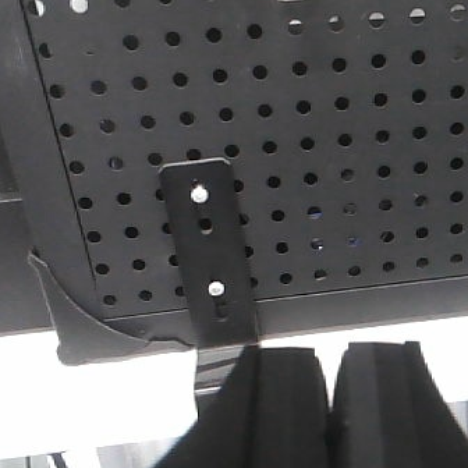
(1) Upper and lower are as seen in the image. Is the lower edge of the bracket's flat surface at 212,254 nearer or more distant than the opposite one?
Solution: More distant
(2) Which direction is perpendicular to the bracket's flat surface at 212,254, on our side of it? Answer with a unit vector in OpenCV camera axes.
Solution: x=0.00, y=0.41, z=-0.91
